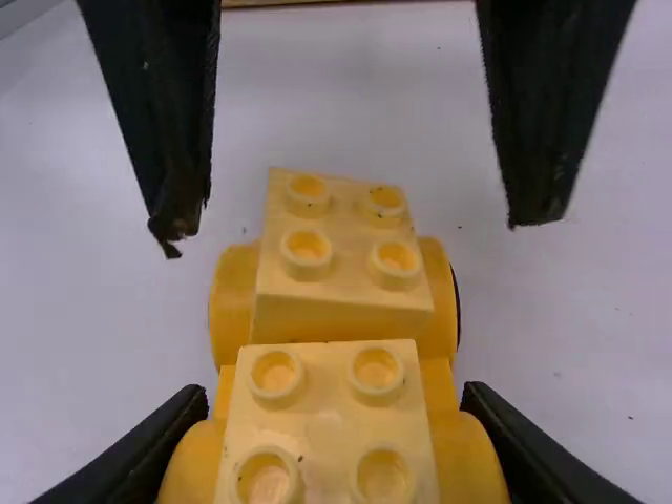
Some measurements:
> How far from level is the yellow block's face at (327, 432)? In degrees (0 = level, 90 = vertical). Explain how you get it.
Normal (right, down, forward): (-0.06, -0.66, -0.75)
Up: (-0.06, -0.68, -0.73)
Result: 1 deg
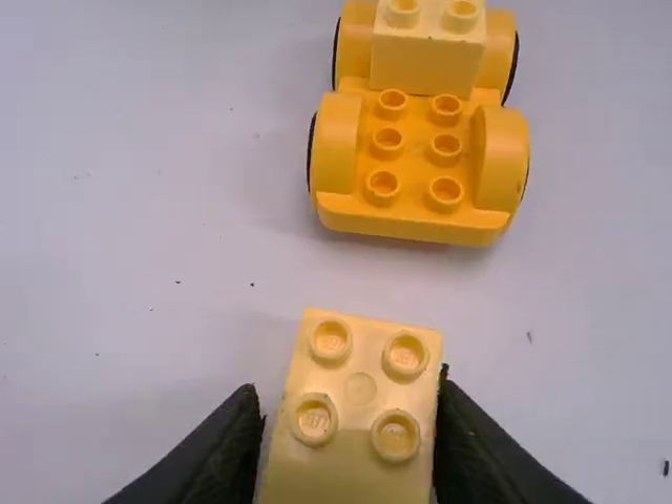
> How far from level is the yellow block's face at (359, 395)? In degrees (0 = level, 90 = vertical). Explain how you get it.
Normal (right, down, forward): (-0.04, -0.43, -0.90)
Up: (-0.01, -0.49, -0.87)
Result: 4 deg
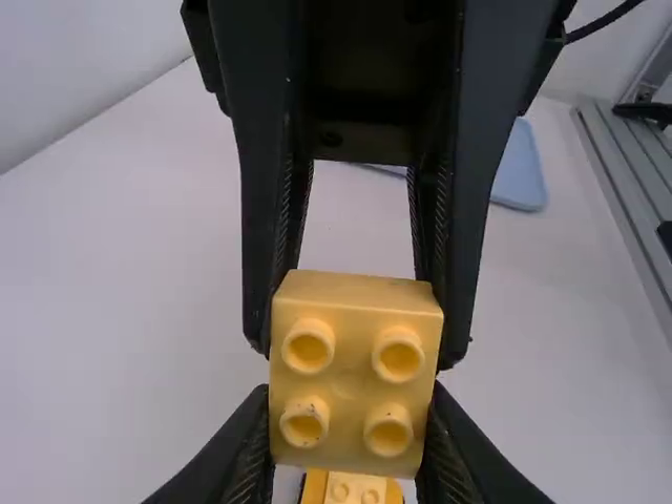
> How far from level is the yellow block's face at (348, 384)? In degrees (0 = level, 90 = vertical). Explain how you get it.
Normal (right, down, forward): (-0.07, 0.22, -0.97)
Up: (0.15, -0.71, -0.69)
Result: 60 deg
